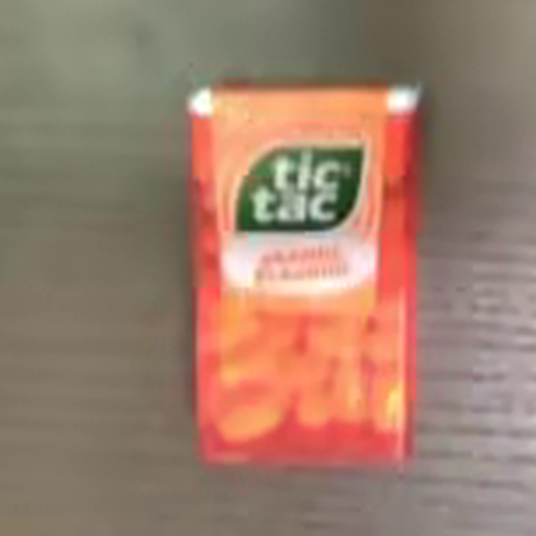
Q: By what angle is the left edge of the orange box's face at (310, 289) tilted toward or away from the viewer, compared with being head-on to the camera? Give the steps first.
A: Normal (right, down, forward): [-0.07, 0.31, -0.95]
Result: 2° away from the viewer
